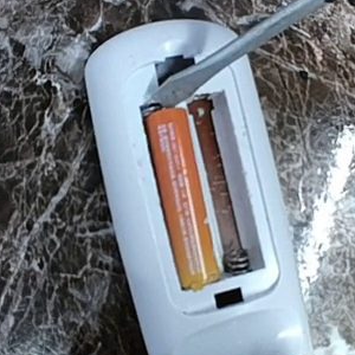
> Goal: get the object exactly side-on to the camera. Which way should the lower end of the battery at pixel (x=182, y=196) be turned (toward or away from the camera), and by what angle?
turn it away from the camera by 2 degrees
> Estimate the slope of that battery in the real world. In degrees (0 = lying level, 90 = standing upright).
1 degree
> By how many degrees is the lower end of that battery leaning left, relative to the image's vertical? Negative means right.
-11
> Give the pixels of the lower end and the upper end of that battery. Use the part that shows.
(x=201, y=289) and (x=165, y=103)
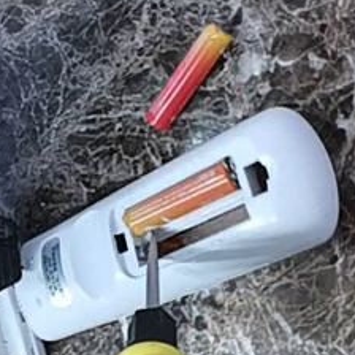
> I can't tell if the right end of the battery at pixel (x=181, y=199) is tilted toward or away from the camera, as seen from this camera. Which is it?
toward
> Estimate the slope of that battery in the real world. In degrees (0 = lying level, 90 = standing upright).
1 degree
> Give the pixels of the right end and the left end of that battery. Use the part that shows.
(x=236, y=173) and (x=126, y=226)
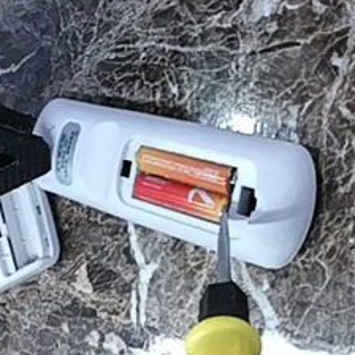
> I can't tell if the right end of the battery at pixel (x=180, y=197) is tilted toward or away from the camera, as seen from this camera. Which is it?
toward
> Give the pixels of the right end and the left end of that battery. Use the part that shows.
(x=227, y=210) and (x=134, y=185)
